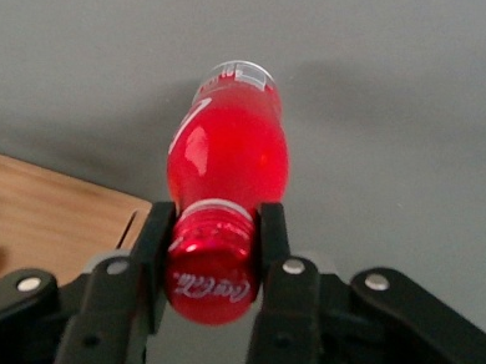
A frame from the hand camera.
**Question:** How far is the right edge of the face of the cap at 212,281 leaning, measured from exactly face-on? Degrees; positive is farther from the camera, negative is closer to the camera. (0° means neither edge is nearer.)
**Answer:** -4

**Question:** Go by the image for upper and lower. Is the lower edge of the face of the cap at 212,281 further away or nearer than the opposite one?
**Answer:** further away

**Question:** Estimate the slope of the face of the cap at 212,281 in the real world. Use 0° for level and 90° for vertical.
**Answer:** 4°

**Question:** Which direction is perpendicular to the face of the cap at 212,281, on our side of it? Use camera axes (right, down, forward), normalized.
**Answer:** x=0.00, y=0.41, z=-0.91

